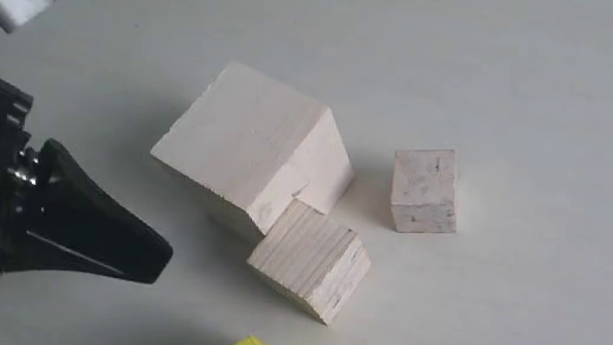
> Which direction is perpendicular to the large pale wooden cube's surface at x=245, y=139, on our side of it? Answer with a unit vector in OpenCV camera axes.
(-0.25, -0.54, -0.80)
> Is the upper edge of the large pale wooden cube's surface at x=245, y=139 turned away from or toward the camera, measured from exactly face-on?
Away from the camera
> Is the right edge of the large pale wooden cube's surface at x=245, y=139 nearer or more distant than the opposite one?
Nearer
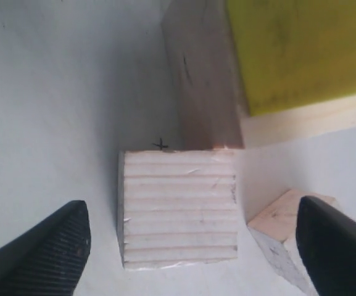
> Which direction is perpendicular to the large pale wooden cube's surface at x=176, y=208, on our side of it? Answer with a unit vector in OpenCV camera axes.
(0.20, -0.04, -0.98)
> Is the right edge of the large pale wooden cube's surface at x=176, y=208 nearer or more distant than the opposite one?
More distant
